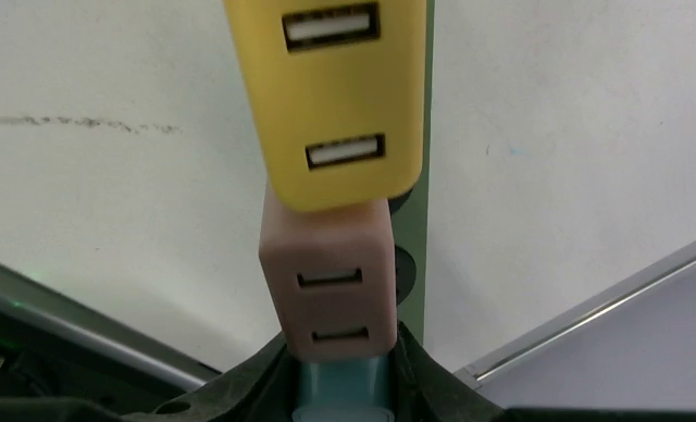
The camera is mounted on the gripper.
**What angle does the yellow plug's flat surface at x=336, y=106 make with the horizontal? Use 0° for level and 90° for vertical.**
4 degrees

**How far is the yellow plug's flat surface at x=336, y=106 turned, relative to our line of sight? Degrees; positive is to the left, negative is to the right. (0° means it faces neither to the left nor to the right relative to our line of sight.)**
-7

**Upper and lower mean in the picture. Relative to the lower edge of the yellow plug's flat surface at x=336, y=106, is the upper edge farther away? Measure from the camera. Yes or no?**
No

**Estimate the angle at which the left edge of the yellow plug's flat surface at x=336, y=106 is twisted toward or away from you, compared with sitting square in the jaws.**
Toward by 9 degrees

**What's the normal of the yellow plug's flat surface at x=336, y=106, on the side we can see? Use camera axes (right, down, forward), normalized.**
(0.13, 0.62, -0.77)

